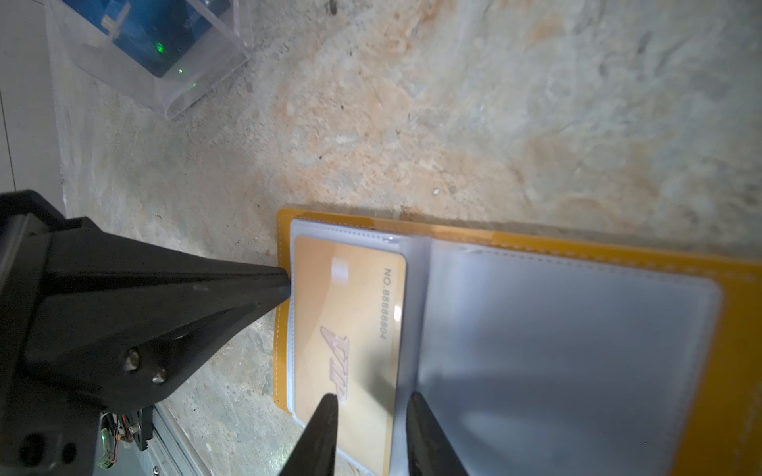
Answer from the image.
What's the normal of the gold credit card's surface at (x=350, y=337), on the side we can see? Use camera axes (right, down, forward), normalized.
[-0.51, 0.06, -0.86]
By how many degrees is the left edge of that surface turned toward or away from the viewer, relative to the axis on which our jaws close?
Away by 34°.
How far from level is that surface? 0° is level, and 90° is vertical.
1°.
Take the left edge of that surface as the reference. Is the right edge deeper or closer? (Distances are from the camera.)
Closer.
